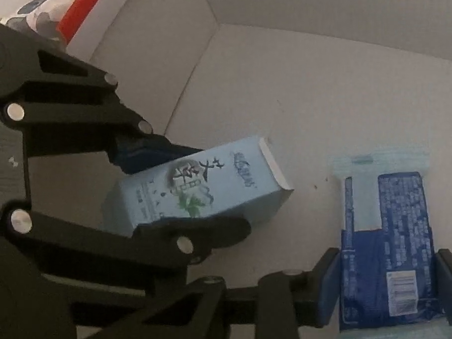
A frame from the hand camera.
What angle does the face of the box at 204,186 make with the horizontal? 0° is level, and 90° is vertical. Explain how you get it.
Normal (right, down, forward): (0.06, -0.46, -0.89)
Up: (-0.39, -0.34, -0.85)
Result: 27 degrees

